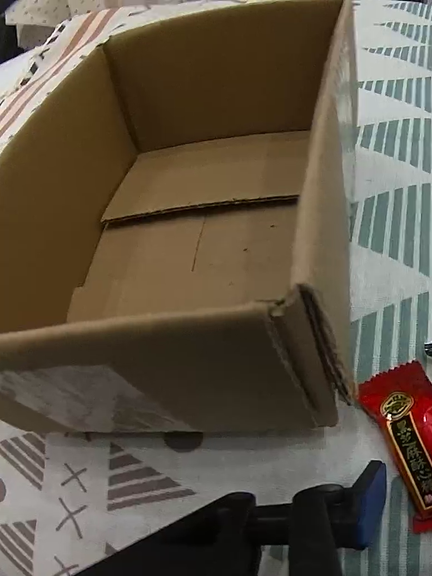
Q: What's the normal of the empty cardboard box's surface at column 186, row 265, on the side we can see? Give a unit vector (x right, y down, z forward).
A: [-0.29, -0.55, -0.78]
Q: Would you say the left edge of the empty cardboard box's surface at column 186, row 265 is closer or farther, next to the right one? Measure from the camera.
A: farther
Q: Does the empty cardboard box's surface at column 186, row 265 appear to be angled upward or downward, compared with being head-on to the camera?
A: up
